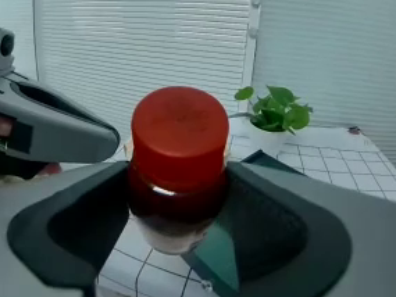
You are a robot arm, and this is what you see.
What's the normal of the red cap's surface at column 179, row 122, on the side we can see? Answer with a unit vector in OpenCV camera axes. x=0.12, y=-0.35, z=-0.93
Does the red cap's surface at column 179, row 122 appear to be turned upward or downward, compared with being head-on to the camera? Up
